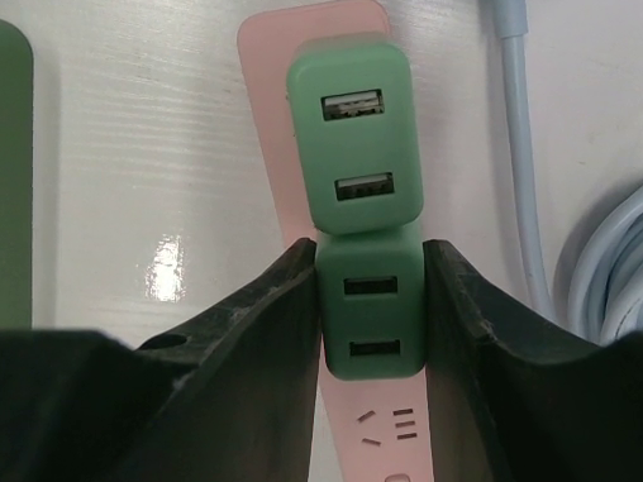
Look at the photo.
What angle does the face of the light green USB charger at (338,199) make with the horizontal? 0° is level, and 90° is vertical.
2°
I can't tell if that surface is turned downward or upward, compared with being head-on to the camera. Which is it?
down
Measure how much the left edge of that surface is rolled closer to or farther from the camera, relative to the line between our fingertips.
1° closer
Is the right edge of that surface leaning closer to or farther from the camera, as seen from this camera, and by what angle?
4° closer
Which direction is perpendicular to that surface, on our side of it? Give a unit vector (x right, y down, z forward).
[-0.09, 0.45, -0.89]
